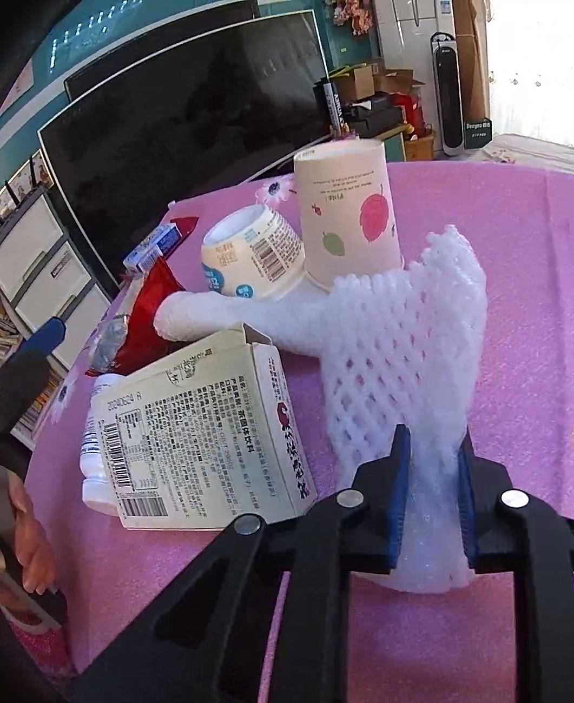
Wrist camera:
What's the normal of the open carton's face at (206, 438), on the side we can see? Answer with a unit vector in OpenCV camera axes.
[-0.38, -0.08, -0.92]
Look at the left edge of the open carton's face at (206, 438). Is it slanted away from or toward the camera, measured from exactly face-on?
Away.
